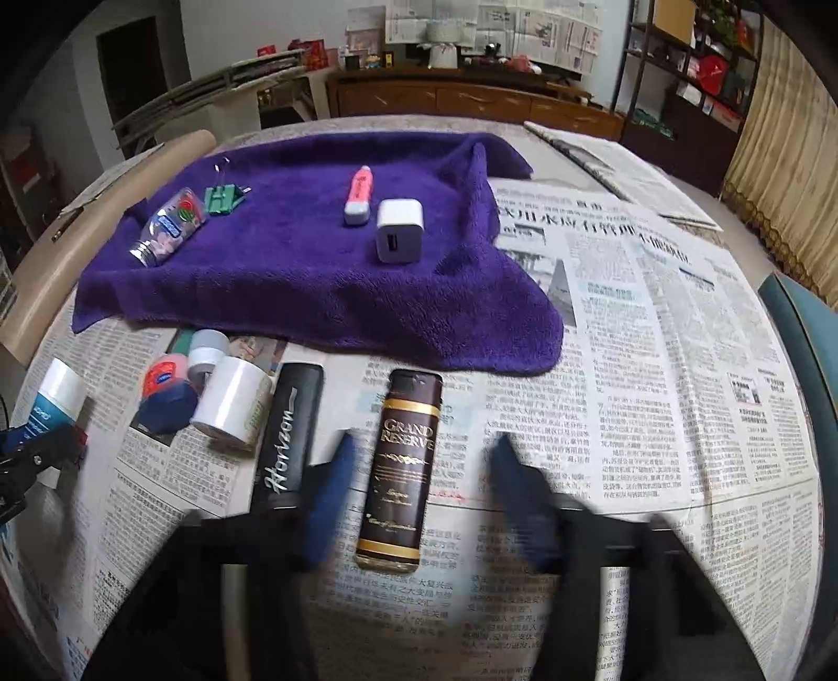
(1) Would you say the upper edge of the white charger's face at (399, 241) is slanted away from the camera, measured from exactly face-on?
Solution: no
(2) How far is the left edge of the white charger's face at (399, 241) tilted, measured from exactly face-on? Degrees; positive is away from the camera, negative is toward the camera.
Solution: 0
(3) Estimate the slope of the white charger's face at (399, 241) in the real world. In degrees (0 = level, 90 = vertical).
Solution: 84 degrees
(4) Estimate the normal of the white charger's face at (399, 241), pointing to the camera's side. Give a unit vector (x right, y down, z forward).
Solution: x=0.05, y=0.74, z=-0.67
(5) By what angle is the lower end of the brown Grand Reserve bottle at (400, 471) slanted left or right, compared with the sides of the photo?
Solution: left by 9 degrees
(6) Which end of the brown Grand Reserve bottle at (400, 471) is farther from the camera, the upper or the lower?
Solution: upper
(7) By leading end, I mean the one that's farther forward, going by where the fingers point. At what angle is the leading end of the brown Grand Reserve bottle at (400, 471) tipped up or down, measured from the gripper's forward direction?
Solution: up by 42 degrees
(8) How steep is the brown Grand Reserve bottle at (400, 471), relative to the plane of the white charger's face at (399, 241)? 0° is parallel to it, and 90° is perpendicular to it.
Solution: 77 degrees
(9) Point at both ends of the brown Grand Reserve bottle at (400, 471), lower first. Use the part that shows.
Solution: (384, 571) and (416, 370)
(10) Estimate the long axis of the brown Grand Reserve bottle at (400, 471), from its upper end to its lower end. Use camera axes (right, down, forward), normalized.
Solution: x=-0.14, y=0.80, z=-0.58
